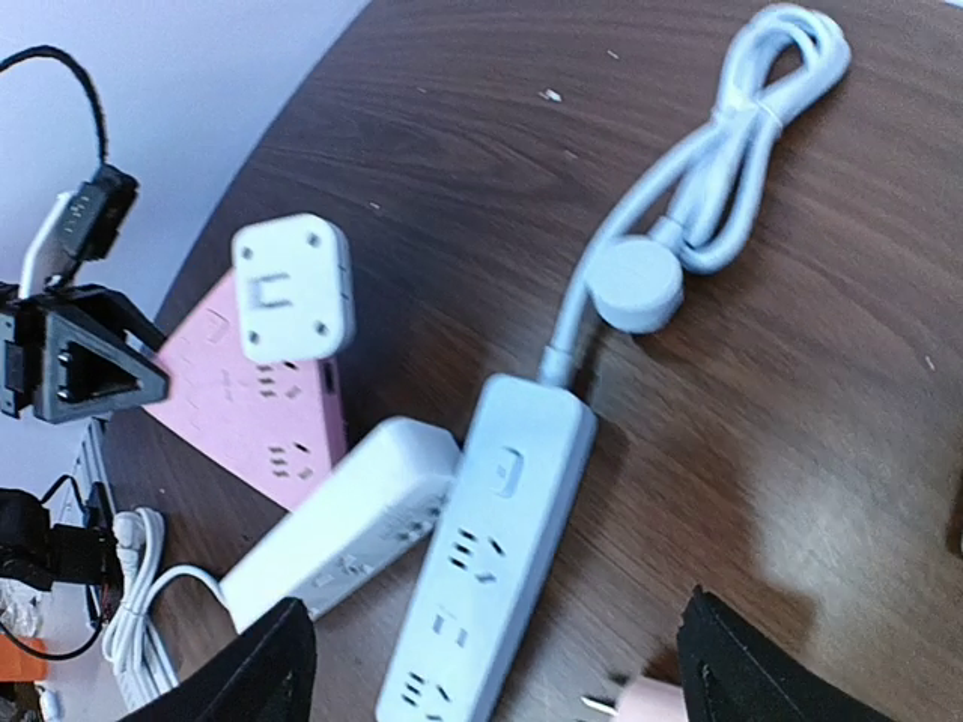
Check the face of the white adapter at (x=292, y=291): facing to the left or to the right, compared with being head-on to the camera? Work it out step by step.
Normal (right, down, forward): [-0.10, 0.10, -0.99]
Result: left
